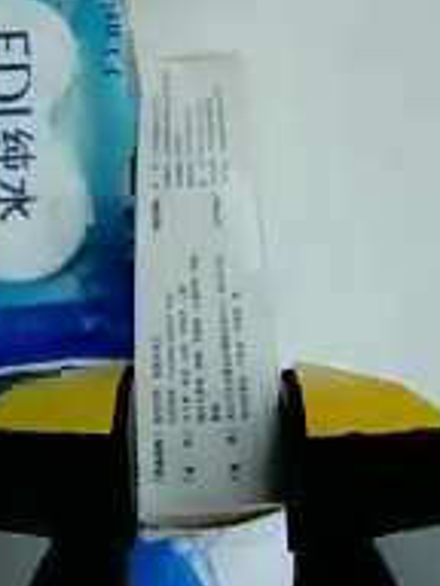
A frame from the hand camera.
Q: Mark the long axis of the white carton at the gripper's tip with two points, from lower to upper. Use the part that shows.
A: x=208, y=526 and x=198, y=56
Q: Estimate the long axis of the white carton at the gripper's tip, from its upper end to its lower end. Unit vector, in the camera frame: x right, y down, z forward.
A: [0.03, 0.95, -0.32]
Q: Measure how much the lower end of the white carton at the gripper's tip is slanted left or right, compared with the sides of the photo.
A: Right by 1°
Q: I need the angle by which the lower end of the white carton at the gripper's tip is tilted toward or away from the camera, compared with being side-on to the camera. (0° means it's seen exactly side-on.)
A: Toward the camera by 21°
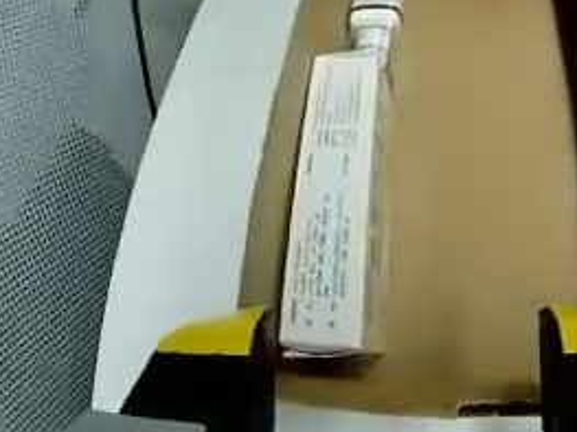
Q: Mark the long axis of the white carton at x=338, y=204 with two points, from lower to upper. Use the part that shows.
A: x=327, y=358 and x=353, y=50
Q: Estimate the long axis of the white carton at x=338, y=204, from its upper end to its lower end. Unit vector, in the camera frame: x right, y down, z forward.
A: [-0.13, 0.95, -0.28]
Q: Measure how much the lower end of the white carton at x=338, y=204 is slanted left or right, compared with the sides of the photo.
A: Left by 5°
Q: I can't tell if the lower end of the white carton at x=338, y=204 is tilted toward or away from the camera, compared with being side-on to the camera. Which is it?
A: Toward the camera
